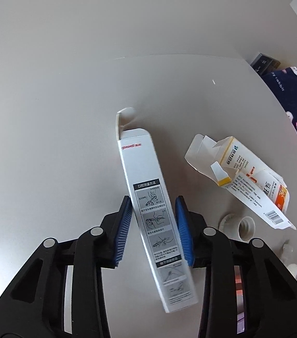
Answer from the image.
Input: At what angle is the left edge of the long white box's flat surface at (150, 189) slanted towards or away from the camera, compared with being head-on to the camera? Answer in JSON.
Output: {"direction": "towards", "degrees": 3}
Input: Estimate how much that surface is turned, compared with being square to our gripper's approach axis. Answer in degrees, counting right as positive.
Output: 5
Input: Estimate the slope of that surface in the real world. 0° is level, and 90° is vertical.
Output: 9°.
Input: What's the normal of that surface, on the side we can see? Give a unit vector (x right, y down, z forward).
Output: [0.05, -0.25, -0.97]
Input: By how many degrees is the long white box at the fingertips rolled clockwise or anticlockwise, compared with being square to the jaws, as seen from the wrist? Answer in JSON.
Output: {"direction": "anticlockwise", "degrees": 18}
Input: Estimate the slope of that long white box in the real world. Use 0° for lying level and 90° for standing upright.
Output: 1°.
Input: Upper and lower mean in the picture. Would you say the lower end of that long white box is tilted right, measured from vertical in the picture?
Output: Yes.
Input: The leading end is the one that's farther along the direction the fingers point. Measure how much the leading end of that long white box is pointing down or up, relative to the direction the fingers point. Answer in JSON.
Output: {"direction": "up", "degrees": 59}
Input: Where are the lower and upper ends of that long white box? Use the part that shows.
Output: (183, 309) and (126, 108)
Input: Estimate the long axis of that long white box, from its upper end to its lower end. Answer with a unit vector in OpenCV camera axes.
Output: [0.26, 0.93, -0.25]
